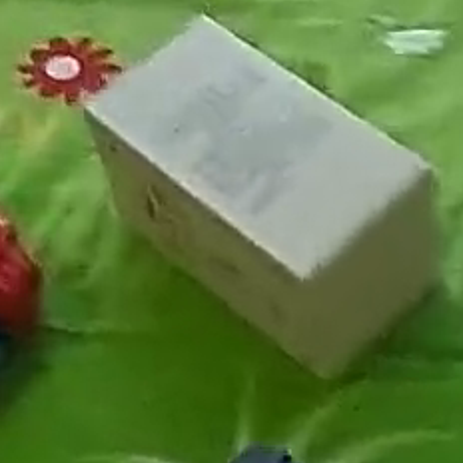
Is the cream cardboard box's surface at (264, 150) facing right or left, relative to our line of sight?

Left

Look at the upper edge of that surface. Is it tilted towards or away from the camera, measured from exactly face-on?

Away from the camera

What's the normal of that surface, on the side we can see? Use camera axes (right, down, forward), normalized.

x=-0.18, y=-0.60, z=-0.78

